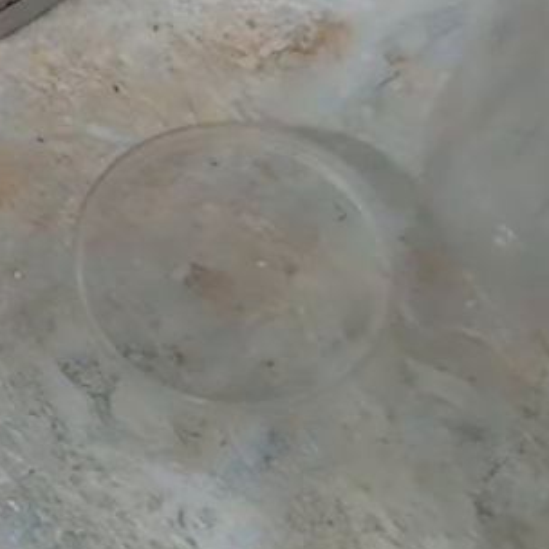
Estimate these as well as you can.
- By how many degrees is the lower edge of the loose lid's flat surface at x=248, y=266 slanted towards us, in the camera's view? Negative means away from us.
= 14
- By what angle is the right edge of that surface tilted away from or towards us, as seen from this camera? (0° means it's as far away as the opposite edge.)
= Away by 3 degrees
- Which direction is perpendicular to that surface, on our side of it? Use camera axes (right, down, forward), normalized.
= [0.07, -0.24, -0.97]
